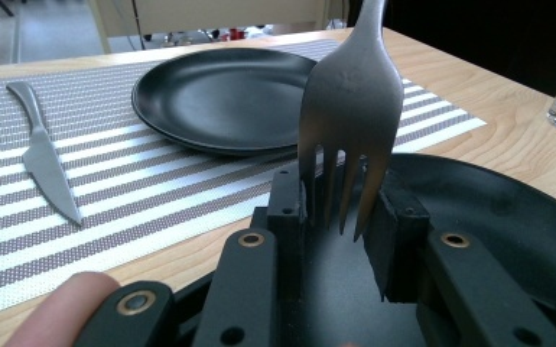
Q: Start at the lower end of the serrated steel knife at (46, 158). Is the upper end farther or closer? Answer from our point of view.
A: Farther.
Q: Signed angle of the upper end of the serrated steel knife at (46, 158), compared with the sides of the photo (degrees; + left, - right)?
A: 17
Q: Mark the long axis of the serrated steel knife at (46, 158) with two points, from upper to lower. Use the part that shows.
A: (22, 81) and (67, 228)
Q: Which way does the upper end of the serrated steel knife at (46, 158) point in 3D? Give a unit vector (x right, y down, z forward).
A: (-0.57, -0.56, 0.60)
